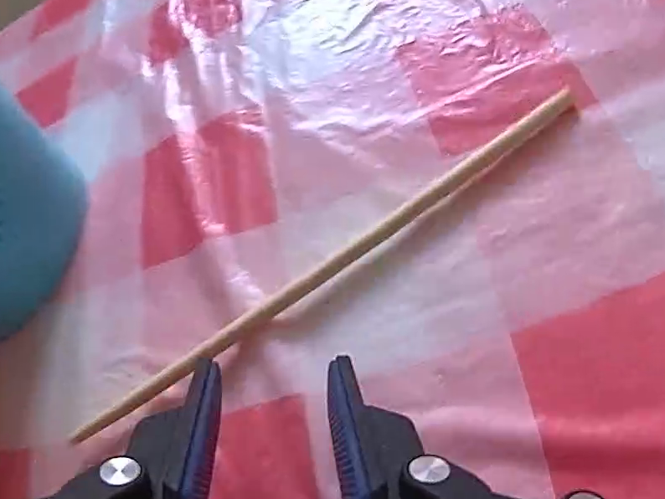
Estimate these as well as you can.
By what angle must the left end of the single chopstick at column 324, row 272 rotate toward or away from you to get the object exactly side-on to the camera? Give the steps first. Ends: left column 70, row 440; right column 571, row 95
Axis, right to left (right, down, forward): (-0.82, 0.57, 0.01)
Result: turn it 4° toward me
